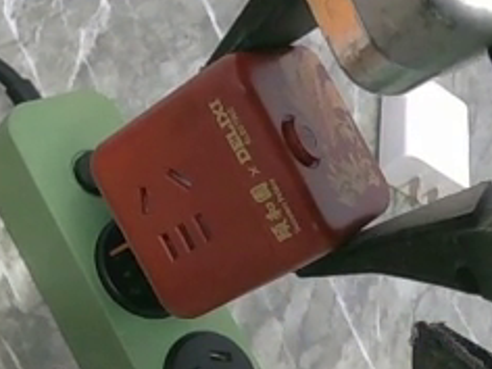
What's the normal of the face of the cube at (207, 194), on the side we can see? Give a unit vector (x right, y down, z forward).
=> (-0.45, 0.19, -0.87)
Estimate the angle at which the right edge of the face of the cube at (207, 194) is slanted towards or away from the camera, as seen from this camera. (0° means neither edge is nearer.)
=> 30 deg towards
